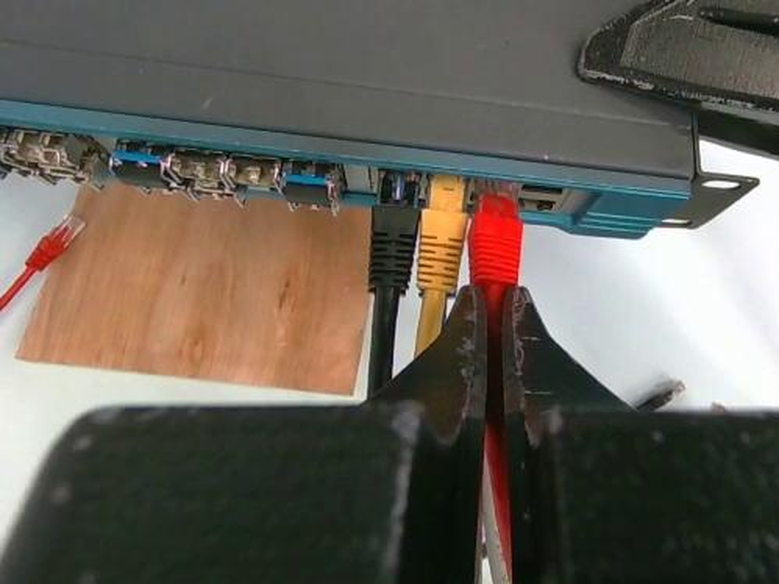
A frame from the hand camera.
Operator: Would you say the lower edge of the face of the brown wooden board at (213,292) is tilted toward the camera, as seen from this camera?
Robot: yes
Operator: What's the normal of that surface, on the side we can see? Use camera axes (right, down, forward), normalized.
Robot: (-0.05, -0.24, -0.97)
